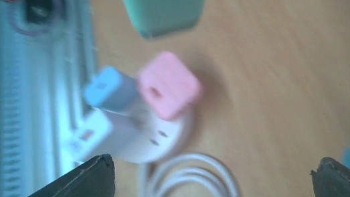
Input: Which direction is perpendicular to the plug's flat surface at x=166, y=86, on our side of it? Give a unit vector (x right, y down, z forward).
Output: (-0.38, -0.21, -0.90)
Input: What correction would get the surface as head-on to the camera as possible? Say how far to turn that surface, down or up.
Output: turn it 16° down
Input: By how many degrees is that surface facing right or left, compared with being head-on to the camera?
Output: 25° left
